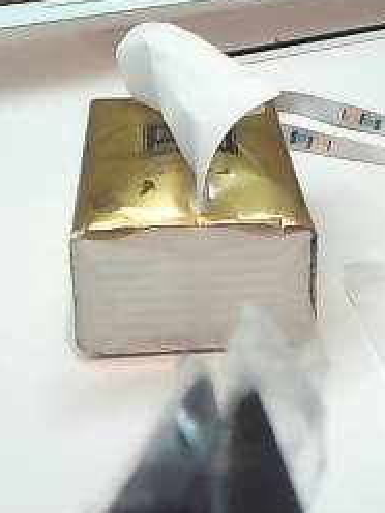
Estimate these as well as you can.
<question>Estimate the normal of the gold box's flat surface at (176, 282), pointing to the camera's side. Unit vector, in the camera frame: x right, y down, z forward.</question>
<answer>x=0.06, y=0.51, z=-0.86</answer>
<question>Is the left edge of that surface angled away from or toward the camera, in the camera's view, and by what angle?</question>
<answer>3 degrees toward</answer>
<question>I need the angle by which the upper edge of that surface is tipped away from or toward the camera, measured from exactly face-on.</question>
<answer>32 degrees toward</answer>
